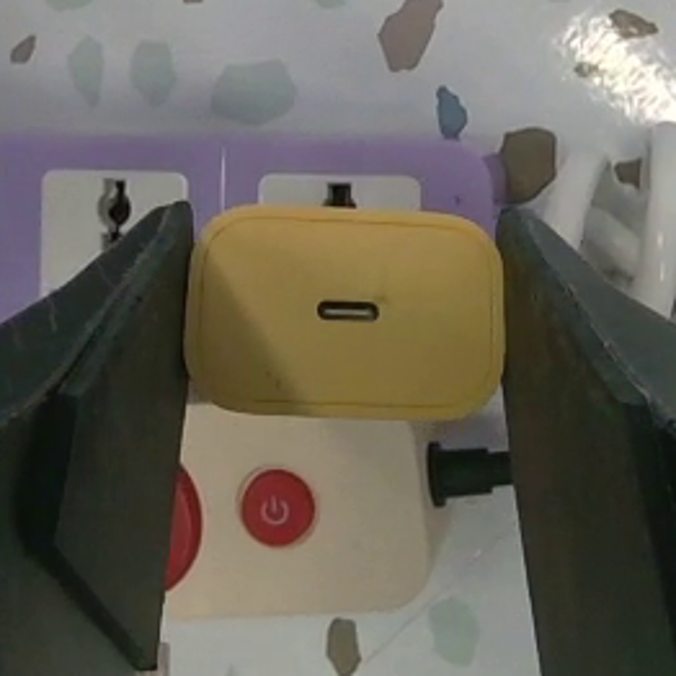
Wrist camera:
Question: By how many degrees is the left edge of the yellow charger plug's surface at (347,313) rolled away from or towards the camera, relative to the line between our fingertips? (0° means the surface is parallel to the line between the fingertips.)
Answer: 0°

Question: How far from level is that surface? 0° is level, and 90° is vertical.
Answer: 19°

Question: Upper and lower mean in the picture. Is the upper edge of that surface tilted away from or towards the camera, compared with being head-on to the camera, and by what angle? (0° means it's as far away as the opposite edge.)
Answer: 7° away

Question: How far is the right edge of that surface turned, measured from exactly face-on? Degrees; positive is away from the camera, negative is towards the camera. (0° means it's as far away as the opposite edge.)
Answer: 0

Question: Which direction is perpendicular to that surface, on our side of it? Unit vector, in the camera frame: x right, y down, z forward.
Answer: [-0.02, -0.09, -1.00]

